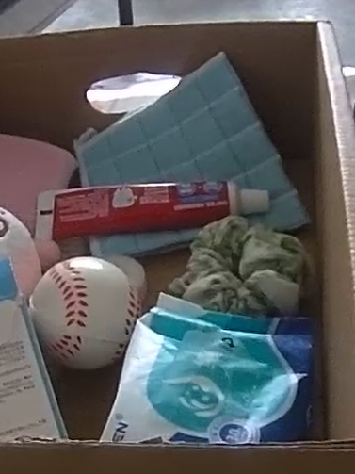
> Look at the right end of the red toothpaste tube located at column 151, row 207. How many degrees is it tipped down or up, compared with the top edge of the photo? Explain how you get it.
Ends: right column 268, row 196; left column 33, row 220
Result: up by 6°
